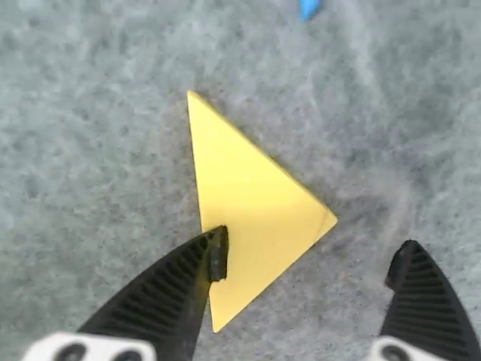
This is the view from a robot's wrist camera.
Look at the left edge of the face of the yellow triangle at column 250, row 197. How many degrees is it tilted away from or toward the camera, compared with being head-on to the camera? 5° toward
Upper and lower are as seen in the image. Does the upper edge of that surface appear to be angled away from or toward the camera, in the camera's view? Toward
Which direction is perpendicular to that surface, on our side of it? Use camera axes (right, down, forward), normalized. (0.05, 0.39, -0.92)
